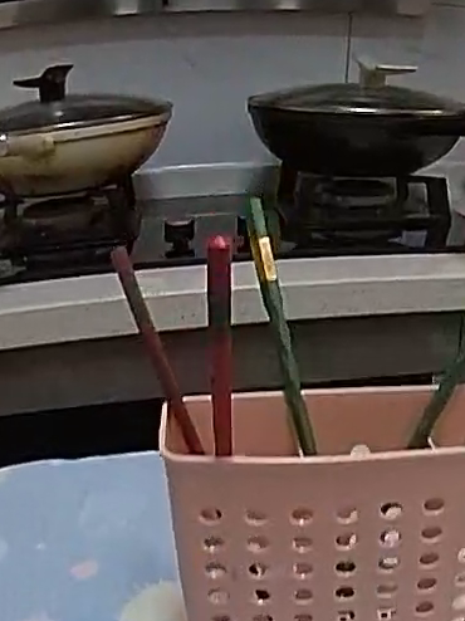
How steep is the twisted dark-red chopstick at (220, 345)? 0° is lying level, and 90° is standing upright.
70°

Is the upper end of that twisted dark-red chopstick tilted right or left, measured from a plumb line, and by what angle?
0°

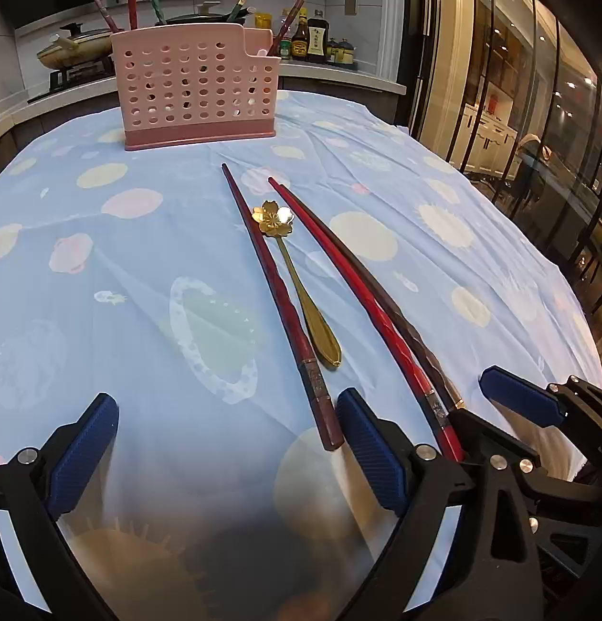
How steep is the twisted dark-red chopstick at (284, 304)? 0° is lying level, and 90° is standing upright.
0°

